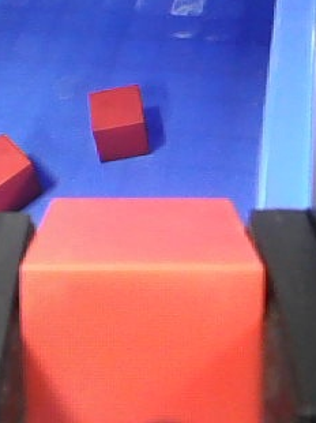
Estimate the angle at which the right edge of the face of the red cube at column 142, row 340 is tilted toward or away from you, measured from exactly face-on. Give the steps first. Normal (right, down, forward): (0.08, 0.36, -0.93)
Result: Away by 4°
